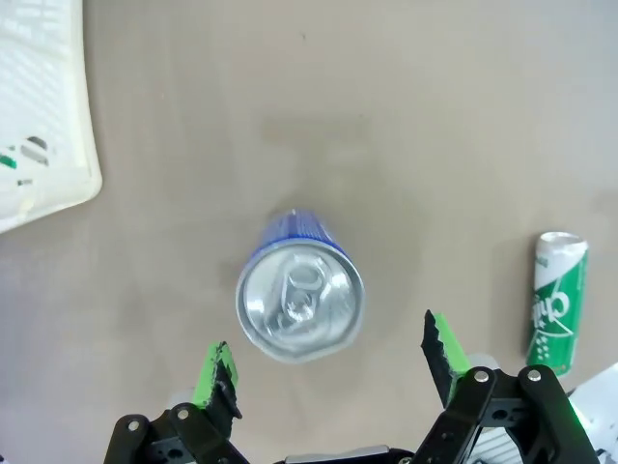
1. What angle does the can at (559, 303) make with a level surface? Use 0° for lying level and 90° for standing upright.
1 deg.
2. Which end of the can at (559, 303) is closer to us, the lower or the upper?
Upper.
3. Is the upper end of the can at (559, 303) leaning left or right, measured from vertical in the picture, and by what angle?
7 deg right.
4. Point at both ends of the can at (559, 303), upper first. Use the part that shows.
(564, 232) and (547, 374)
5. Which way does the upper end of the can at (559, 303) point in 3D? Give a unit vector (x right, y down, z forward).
(-0.12, -0.98, -0.17)
